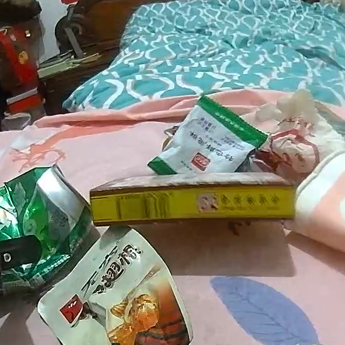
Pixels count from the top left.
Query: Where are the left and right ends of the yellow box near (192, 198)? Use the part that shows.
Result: (90, 203) and (294, 198)
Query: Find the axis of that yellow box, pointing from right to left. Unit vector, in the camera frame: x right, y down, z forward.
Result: [-0.99, 0.06, 0.15]
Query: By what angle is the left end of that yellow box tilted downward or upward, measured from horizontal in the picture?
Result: 1 degree down
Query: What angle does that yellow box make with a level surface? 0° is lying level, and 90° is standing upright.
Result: 1 degree
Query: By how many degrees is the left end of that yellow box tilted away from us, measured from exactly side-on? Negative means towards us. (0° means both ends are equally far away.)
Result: 6
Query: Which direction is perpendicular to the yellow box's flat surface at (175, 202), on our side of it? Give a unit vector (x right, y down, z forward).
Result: [-0.13, -0.06, -0.99]
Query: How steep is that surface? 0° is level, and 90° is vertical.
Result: 56 degrees
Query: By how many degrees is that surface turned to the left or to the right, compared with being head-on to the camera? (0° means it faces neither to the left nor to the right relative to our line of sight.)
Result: 7 degrees left
